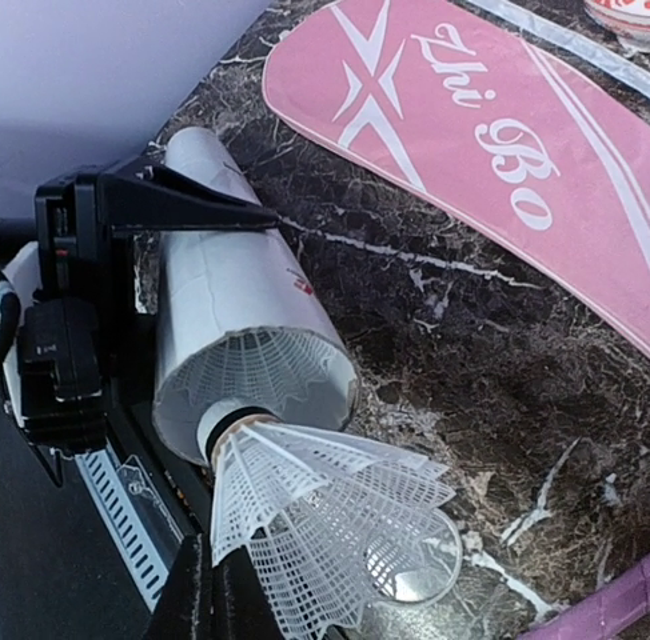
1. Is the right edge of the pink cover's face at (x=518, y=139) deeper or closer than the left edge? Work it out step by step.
Normal (right, down, forward): (-0.46, -0.36, -0.81)
Result: Closer.
